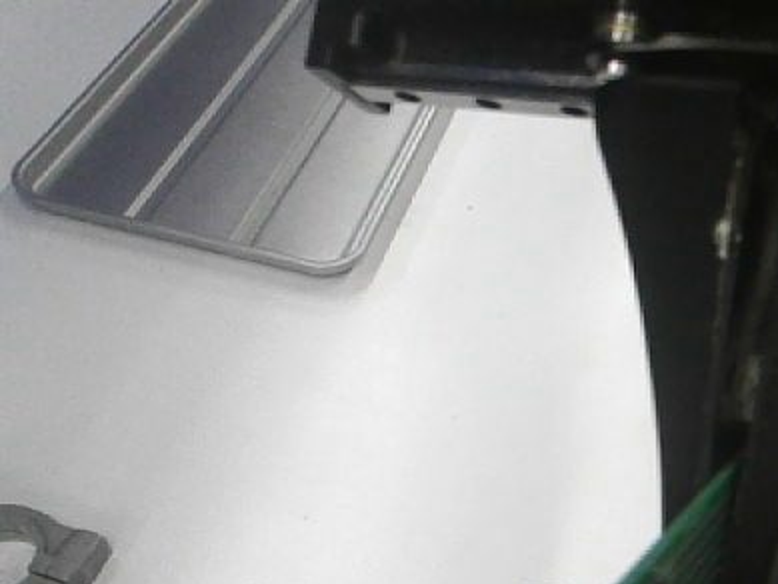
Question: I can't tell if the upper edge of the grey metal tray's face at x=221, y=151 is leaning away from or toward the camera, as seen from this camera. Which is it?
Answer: Away from the camera

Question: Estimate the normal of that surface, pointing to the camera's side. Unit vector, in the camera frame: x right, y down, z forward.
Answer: [-0.01, -0.71, -0.70]

